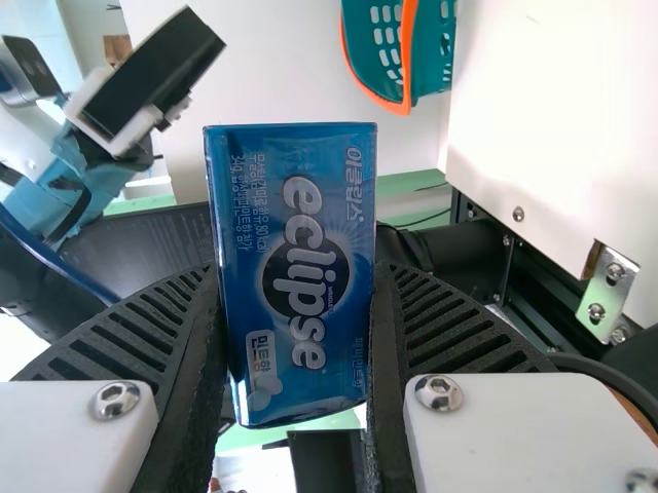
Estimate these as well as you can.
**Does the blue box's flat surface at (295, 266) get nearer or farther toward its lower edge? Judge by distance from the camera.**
Farther.

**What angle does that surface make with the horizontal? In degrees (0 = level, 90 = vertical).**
90 degrees.

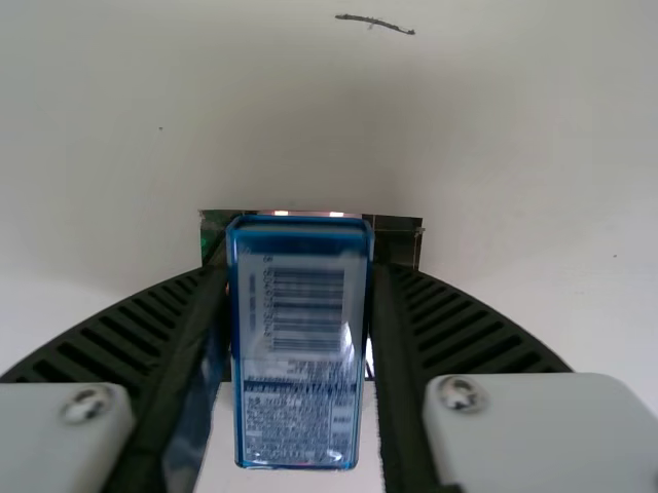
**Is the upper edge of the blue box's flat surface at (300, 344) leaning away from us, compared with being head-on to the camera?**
No.

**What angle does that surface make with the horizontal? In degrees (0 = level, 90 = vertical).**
4 degrees.

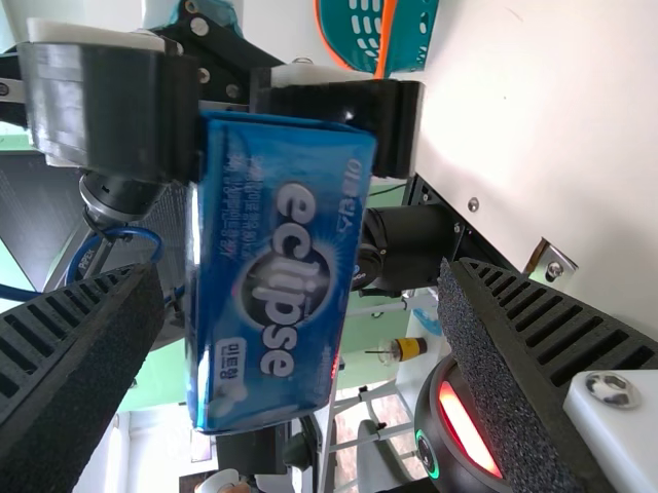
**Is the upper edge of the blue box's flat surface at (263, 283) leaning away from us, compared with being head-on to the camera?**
No.

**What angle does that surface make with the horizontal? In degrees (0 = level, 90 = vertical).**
87 degrees.

